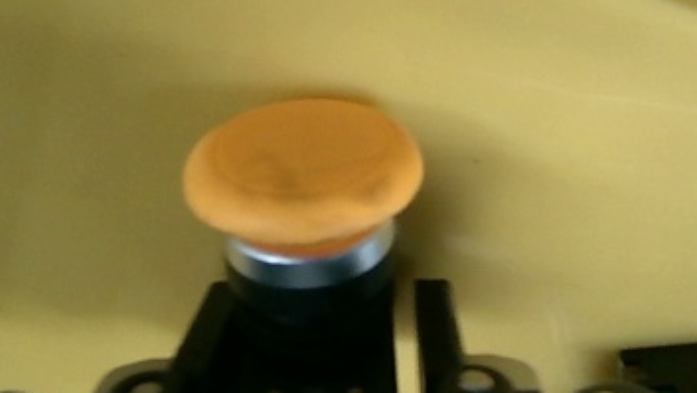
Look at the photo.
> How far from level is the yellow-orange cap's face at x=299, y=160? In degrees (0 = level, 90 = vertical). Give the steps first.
Normal (right, down, forward): x=-0.01, y=-0.76, z=-0.65
Up: x=0.00, y=0.54, z=-0.84
Result: 82°
